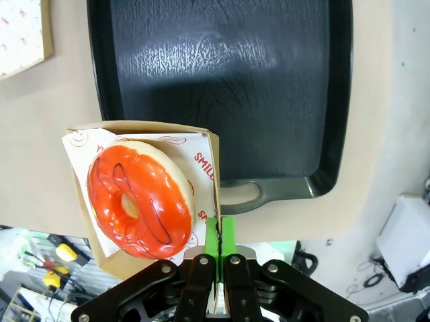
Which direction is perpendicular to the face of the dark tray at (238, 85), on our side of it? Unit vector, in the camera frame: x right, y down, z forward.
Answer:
(-0.03, 0.45, -0.89)
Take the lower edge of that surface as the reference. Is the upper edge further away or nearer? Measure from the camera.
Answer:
Nearer
